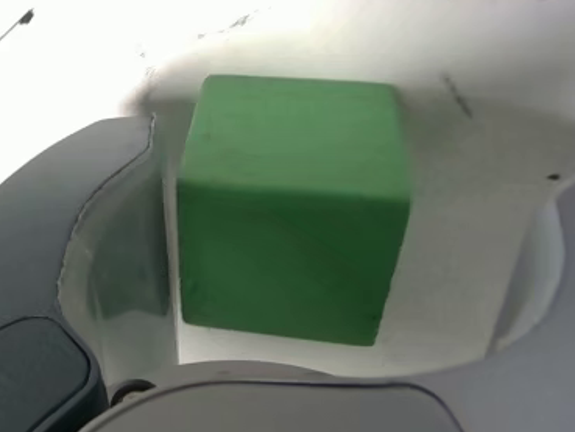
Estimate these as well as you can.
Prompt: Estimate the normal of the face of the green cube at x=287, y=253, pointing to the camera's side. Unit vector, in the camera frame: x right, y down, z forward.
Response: (-0.04, 0.53, -0.85)

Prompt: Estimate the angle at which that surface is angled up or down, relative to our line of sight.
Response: 35° down

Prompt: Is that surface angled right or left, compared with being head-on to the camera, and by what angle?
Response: 3° left

